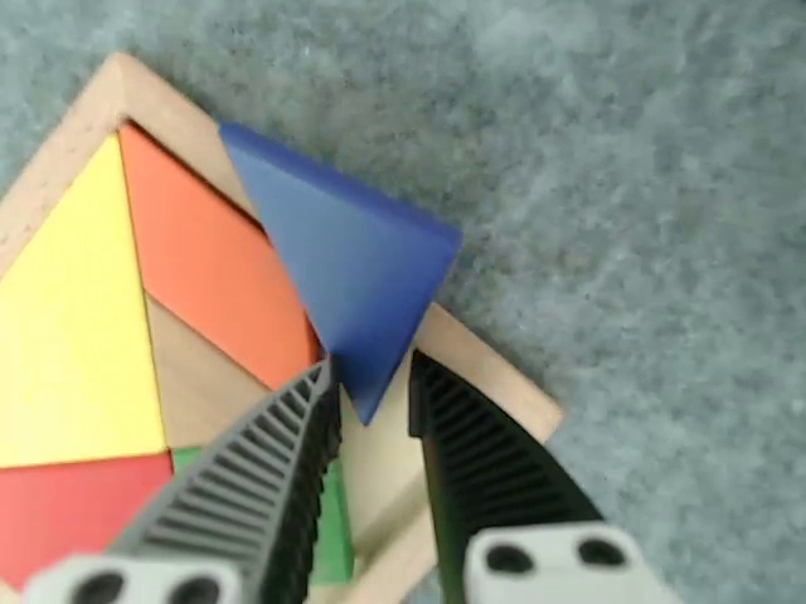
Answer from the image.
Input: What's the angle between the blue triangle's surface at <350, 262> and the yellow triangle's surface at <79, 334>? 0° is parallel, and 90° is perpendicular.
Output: 15 degrees
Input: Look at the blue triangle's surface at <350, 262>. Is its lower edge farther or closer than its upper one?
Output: farther
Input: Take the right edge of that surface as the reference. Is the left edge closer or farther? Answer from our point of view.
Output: farther
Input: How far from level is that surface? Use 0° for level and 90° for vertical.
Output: 17 degrees
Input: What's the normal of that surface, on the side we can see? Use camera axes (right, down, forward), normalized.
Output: (-0.29, 0.26, -0.92)
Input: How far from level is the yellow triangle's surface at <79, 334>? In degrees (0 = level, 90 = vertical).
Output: 2 degrees
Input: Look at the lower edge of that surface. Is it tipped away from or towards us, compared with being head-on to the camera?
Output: away from us
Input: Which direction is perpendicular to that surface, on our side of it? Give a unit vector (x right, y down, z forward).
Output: (-0.06, 0.17, -0.98)
